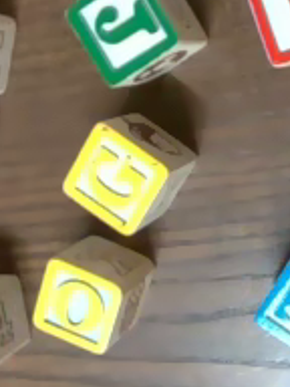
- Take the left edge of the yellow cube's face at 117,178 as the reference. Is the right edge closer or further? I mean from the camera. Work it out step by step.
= Normal (right, down, forward): x=-0.39, y=0.23, z=-0.89
Result: Closer
